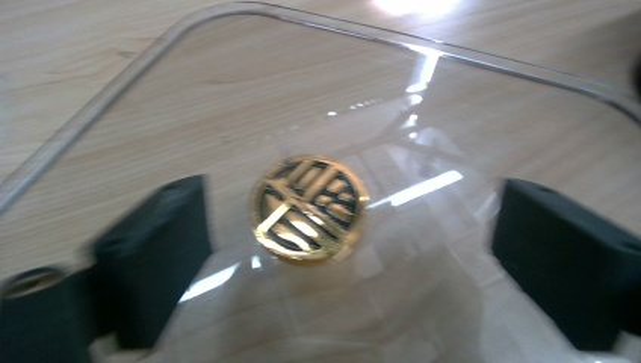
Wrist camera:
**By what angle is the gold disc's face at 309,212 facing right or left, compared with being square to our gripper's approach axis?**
0 deg

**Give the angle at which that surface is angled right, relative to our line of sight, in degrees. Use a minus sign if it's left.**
-2

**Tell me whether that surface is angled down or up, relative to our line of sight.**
Up

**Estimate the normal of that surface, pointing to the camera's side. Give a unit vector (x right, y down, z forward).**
[0.00, -0.45, -0.89]

